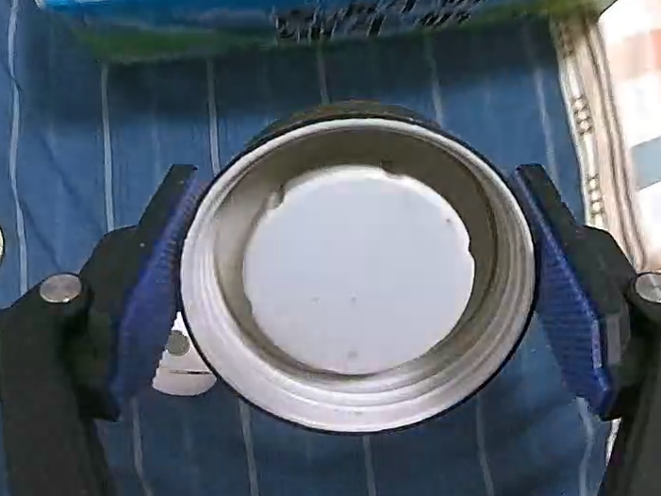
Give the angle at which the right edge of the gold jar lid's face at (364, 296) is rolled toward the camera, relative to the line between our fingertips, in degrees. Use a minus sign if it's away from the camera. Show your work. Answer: Normal (right, down, forward): (-0.01, 0.12, -0.99)
Line between the fingertips: (1.00, 0.01, -0.03)
Result: -1
